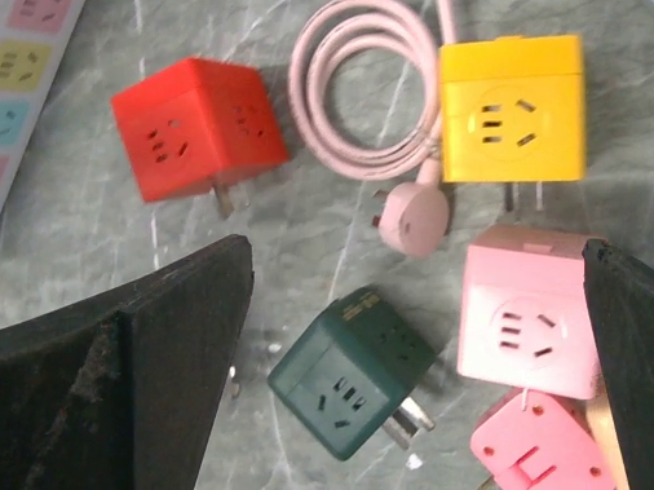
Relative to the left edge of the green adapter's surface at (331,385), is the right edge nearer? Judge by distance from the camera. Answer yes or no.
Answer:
yes
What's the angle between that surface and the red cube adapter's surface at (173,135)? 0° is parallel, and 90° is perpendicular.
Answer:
2 degrees
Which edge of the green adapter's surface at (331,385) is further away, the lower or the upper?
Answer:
lower
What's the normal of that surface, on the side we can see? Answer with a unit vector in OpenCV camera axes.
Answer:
x=-0.45, y=0.16, z=-0.88
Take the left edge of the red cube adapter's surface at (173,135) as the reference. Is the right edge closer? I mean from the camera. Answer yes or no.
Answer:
yes
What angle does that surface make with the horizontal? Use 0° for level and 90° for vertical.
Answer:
0 degrees
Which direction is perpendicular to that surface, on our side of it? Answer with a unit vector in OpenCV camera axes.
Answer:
x=-0.47, y=0.18, z=-0.86
